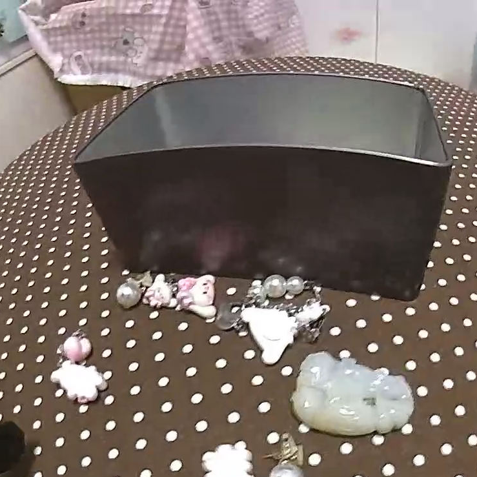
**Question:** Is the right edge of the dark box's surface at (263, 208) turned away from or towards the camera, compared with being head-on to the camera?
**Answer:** towards

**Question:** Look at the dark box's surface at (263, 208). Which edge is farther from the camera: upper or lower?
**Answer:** lower

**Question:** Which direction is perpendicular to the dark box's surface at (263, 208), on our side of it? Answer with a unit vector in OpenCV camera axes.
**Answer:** (-0.25, 0.65, -0.72)

